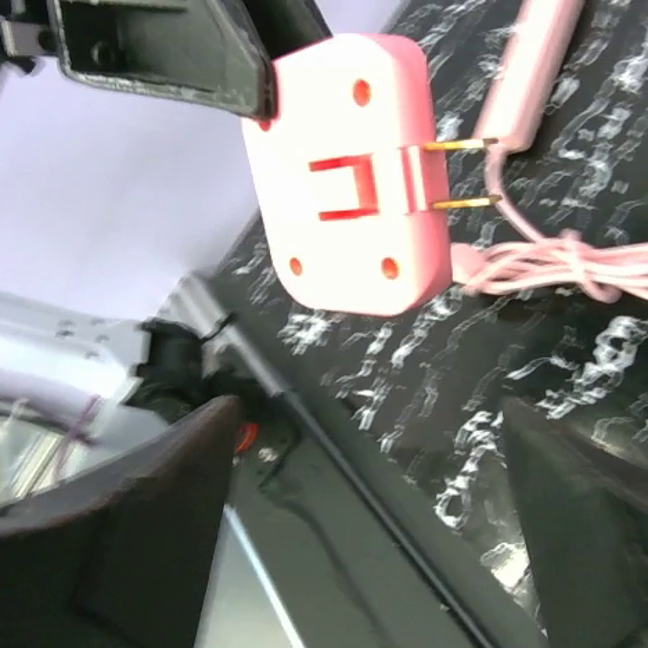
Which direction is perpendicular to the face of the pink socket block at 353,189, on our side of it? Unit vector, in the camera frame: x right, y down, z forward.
[-0.68, 0.35, -0.65]

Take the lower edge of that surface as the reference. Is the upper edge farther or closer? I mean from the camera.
closer

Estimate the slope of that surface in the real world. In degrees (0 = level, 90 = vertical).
43 degrees

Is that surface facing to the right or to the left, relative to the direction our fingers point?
to the left

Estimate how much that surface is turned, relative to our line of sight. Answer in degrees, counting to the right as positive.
-41

